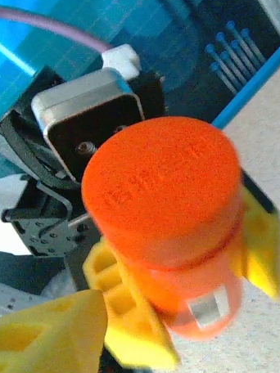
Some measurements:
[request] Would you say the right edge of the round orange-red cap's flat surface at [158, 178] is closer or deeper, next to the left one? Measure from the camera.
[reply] closer
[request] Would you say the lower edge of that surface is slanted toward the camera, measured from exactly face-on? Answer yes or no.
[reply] yes
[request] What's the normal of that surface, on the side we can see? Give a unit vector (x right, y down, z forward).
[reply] x=-0.22, y=-0.57, z=-0.79
